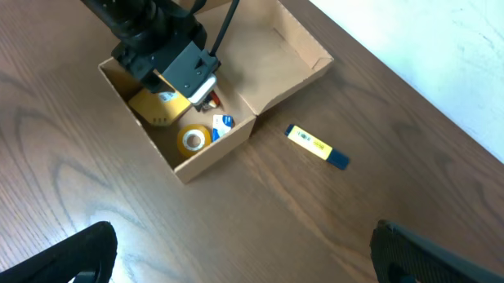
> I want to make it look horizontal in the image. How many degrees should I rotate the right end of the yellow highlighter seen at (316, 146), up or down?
turn it 31 degrees up
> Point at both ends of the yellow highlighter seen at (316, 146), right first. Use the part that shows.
(347, 164) and (287, 129)
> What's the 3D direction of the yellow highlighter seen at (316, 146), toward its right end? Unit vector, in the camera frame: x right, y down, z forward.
(0.85, 0.52, -0.09)
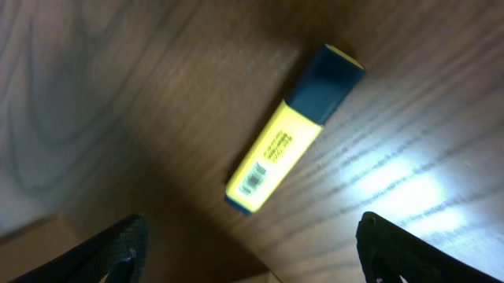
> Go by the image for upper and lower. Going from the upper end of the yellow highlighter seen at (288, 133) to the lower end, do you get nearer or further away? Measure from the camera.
further away
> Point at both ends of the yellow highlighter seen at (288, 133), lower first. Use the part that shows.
(235, 207) and (345, 54)
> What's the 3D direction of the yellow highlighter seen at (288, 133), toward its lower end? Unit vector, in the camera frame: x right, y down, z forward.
(-0.46, 0.73, 0.51)
